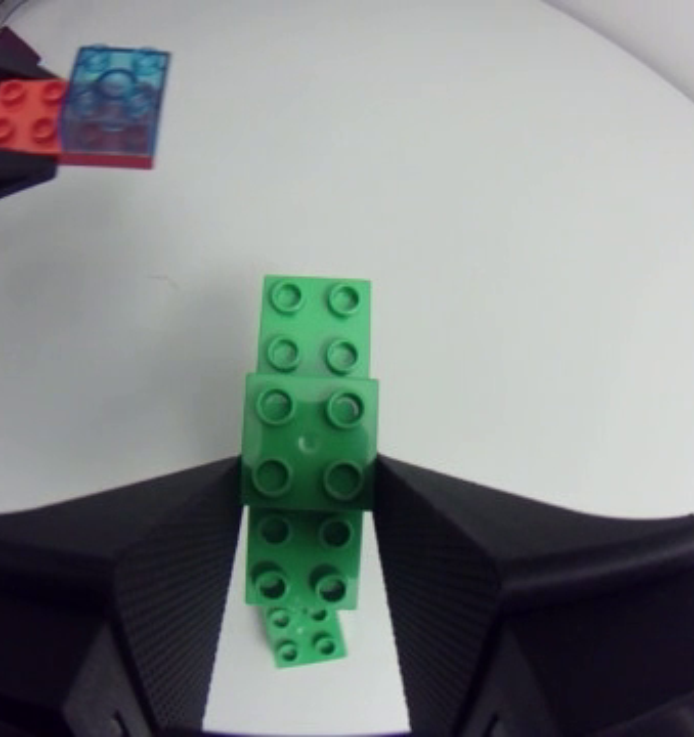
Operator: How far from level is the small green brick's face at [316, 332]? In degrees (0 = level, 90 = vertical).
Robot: 7 degrees.
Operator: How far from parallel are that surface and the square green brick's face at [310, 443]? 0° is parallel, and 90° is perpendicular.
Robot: 9 degrees.
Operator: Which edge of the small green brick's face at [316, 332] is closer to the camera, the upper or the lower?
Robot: The lower edge.
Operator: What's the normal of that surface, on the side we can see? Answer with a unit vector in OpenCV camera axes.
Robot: [0.06, -0.23, -0.97]
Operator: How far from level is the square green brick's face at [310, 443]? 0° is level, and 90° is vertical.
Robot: 15 degrees.
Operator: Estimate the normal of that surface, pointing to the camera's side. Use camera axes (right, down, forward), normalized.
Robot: [0.05, -0.08, -1.00]
